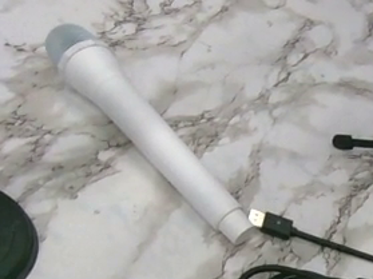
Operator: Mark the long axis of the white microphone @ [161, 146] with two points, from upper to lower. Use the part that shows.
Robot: [51, 30] and [247, 236]
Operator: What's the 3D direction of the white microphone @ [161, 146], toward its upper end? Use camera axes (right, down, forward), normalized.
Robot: (-0.61, -0.67, 0.42)
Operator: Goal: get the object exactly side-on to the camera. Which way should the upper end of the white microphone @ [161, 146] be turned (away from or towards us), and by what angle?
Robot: Turn it towards us by 27 deg.
